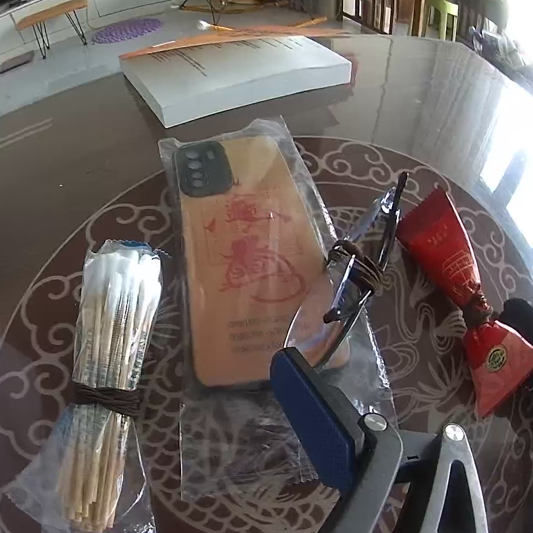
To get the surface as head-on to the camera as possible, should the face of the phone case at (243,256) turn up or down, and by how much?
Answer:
Turn it 33° down.
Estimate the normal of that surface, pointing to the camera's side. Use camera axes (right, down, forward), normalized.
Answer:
(0.09, -0.52, -0.85)
